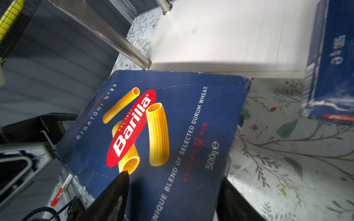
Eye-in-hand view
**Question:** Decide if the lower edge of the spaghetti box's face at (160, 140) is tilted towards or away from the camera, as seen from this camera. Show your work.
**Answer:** Normal (right, down, forward): [-0.37, -0.53, -0.77]
Result: towards

